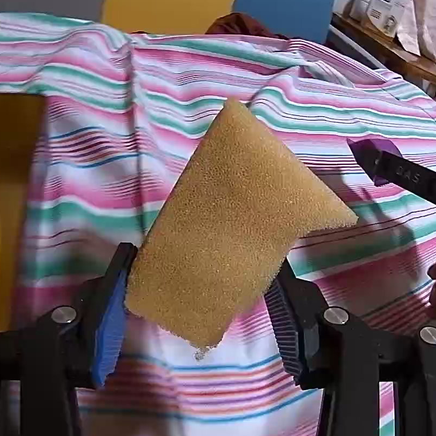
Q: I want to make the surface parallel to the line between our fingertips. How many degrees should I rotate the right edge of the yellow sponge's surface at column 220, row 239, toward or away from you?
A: 0 degrees
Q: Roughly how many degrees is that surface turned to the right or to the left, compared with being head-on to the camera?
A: 5 degrees right
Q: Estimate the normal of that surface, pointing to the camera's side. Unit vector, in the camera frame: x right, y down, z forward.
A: (0.08, -0.05, -1.00)
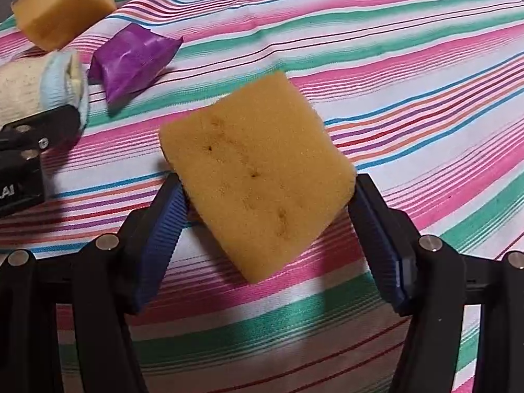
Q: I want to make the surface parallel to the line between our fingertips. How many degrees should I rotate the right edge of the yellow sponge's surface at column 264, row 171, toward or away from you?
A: turn it 4 degrees away from me
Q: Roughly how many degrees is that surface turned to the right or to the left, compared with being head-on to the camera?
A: 5 degrees left
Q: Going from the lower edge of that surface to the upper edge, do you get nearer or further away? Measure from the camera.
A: further away
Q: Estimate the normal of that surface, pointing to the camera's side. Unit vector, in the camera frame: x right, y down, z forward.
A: (-0.09, -0.19, -0.98)
